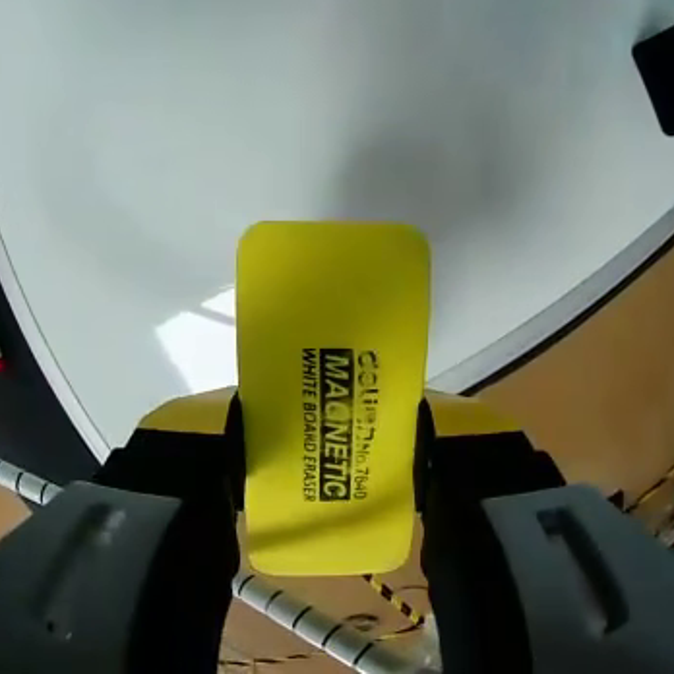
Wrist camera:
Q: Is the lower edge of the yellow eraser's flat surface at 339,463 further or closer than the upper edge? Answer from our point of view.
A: Further.
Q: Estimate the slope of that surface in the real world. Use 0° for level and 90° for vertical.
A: 4 degrees.
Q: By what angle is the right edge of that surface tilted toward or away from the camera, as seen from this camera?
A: Away by 6 degrees.
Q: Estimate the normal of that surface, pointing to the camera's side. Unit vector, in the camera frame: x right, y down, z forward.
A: (0.08, 0.24, -0.97)
